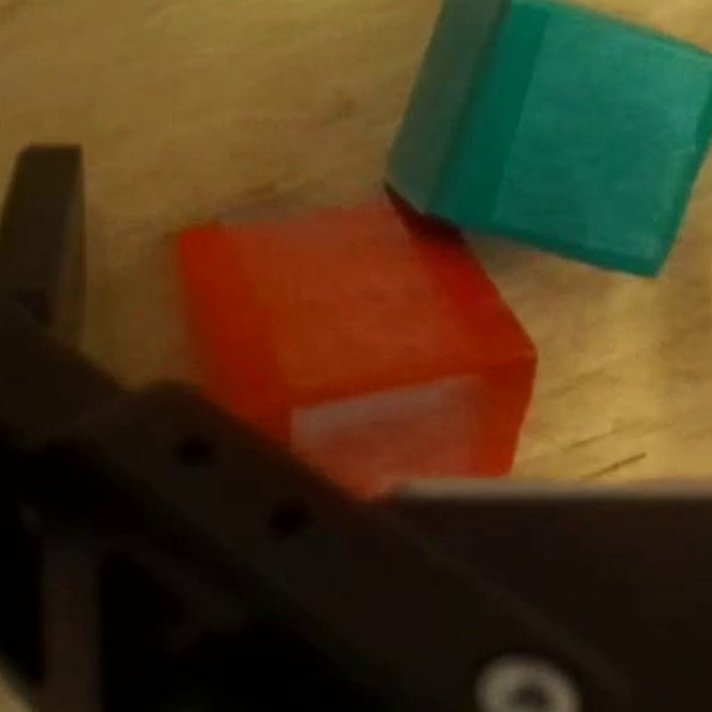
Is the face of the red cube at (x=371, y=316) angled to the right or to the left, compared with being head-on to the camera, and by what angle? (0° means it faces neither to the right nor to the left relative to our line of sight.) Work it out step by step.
Normal (right, down, forward): x=0.06, y=-0.78, z=-0.62
Result: Right by 6°.
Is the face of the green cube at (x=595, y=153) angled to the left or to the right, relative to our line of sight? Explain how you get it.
Normal (right, down, forward): x=0.19, y=0.35, z=-0.92
Result: Right.
